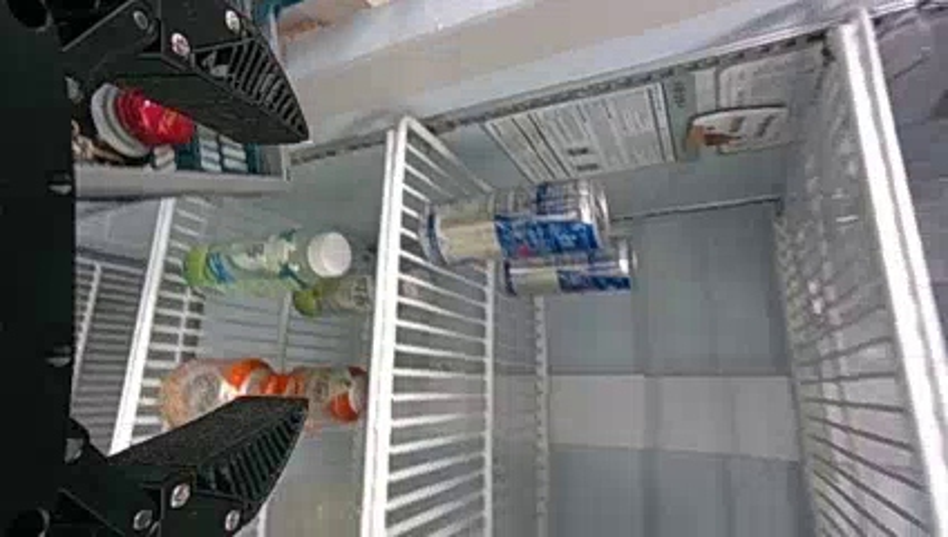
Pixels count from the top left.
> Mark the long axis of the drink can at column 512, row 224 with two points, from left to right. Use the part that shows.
column 420, row 237 and column 606, row 211
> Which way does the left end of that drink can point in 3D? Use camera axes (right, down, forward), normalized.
x=-0.91, y=0.09, z=0.41
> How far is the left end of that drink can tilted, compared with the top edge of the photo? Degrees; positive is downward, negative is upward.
8
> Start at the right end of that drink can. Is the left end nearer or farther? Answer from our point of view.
farther
